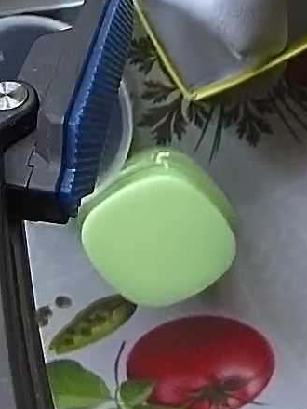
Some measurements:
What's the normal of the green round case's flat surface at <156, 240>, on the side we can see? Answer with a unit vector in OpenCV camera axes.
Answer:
(0.00, 0.27, -0.96)
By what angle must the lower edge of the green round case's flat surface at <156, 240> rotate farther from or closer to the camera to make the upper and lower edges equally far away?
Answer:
Turn it 19 degrees closer to the camera.
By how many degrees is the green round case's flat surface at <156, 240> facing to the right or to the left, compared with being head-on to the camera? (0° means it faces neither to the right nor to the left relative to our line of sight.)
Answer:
0 degrees.
